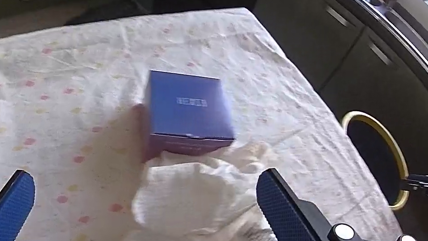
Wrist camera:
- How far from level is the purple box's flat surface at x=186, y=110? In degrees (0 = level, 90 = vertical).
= 2°
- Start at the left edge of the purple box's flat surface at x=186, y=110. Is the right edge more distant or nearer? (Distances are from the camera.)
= More distant
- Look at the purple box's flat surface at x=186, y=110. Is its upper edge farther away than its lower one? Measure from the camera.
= Yes
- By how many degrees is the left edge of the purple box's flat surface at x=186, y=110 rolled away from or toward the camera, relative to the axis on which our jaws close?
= 7° toward the camera
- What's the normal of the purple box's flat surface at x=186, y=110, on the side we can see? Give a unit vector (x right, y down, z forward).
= x=0.33, y=-0.58, z=-0.74
